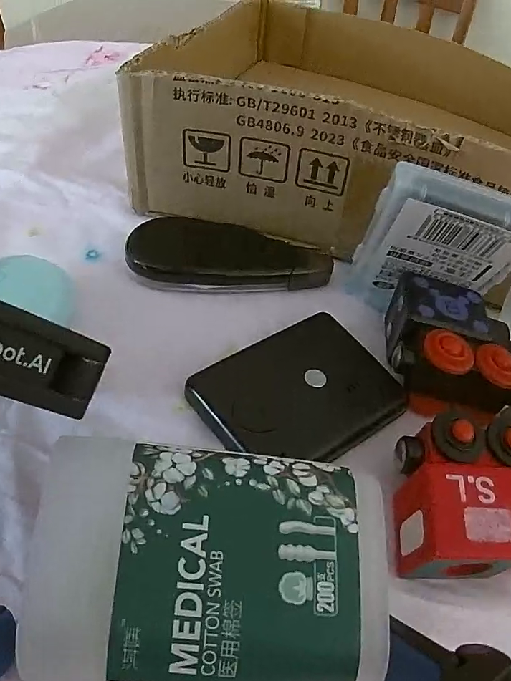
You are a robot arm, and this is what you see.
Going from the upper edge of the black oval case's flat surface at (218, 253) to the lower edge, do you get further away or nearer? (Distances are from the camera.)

nearer

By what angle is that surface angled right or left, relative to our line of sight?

right by 6 degrees

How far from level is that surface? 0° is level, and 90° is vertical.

2 degrees

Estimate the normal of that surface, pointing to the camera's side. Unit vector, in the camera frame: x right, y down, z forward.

(0.13, -0.63, -0.77)

